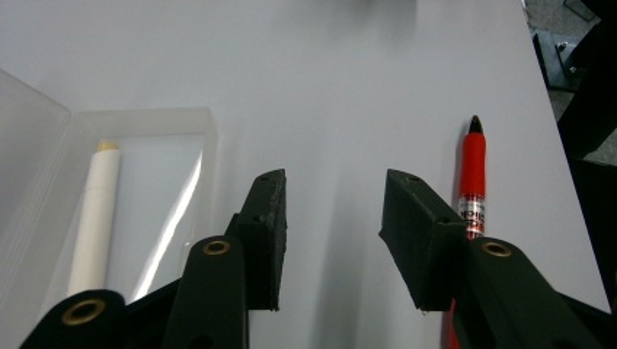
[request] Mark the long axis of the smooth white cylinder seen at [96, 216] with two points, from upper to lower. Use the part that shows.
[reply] [108, 142] and [84, 294]
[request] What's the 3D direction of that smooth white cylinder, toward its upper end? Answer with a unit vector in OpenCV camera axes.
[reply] (-0.18, -0.86, 0.48)
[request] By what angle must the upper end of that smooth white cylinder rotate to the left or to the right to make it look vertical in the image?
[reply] Turn it left by 9 deg
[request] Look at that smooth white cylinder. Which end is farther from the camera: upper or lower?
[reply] Upper
